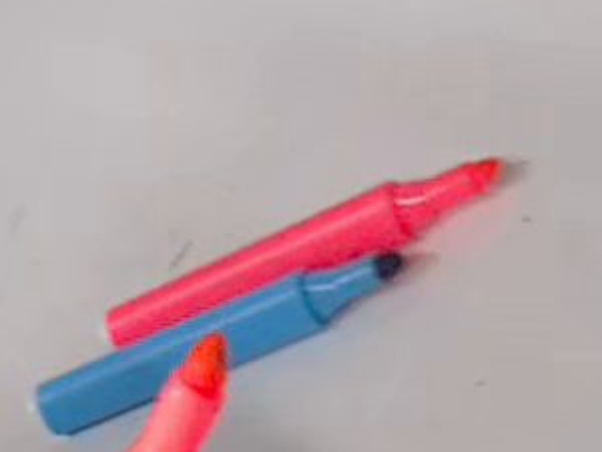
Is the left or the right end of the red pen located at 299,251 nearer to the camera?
right

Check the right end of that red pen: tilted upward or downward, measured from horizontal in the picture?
up

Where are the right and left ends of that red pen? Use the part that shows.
503,172 and 106,326

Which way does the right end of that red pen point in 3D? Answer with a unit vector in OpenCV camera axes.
x=0.86, y=-0.30, z=-0.41

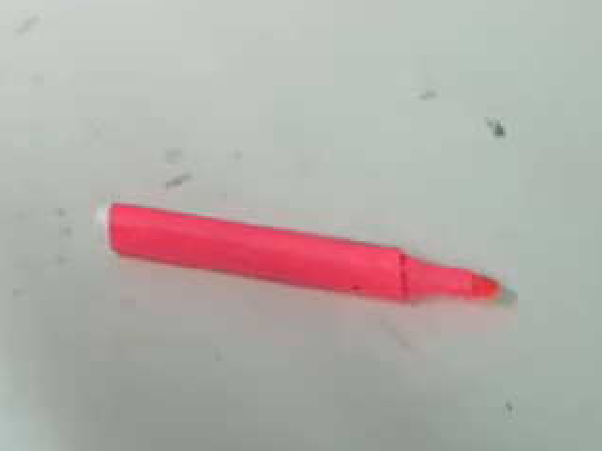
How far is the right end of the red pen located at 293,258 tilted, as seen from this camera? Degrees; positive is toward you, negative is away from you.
6

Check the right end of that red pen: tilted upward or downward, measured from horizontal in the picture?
down

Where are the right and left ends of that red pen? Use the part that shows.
501,292 and 107,227

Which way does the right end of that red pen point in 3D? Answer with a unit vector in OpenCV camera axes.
x=0.99, y=0.06, z=-0.10

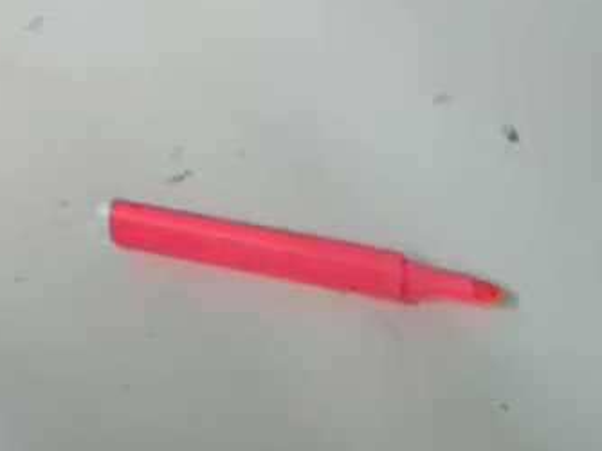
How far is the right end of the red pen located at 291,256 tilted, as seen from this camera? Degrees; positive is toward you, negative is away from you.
5

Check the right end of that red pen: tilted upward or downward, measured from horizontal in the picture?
down

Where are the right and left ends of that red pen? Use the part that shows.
501,296 and 108,221

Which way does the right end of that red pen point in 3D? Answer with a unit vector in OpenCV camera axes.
x=0.99, y=0.10, z=-0.08

